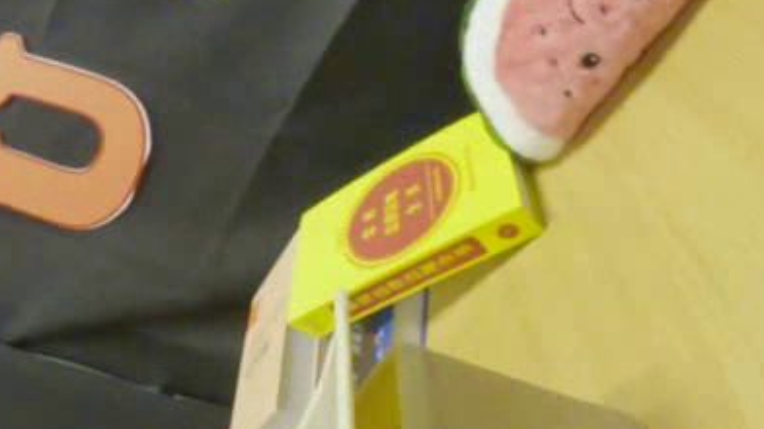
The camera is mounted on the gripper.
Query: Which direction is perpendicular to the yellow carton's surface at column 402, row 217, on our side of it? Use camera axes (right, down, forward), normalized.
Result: [-0.62, -0.54, -0.57]
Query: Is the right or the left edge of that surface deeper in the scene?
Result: left
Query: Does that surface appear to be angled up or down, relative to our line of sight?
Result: up
